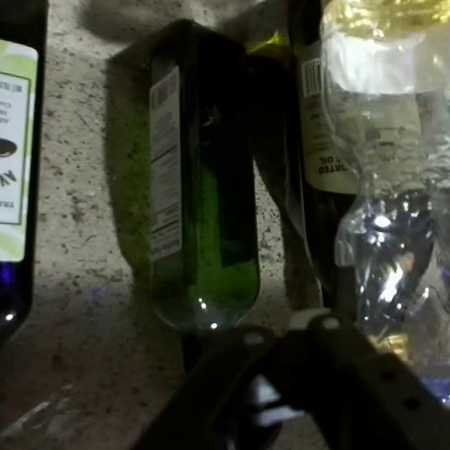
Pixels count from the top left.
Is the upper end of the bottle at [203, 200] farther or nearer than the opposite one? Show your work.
Ends: upper [196, 21]; lower [208, 368]
Axis, lower to upper (right, down, forward): [-0.04, -0.97, 0.22]
Result: farther

